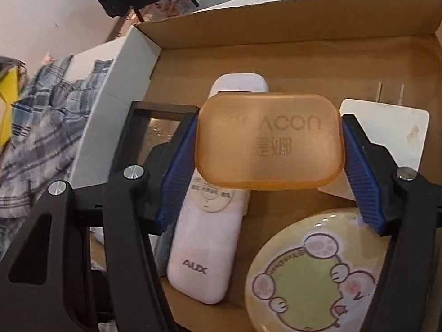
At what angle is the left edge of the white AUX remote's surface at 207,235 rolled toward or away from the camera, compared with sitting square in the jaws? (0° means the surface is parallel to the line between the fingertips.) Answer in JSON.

{"direction": "away", "degrees": 21}

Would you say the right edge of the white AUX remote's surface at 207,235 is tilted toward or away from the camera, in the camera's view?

Toward

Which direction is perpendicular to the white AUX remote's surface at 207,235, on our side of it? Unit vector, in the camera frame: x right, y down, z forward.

(-0.49, -0.19, -0.85)

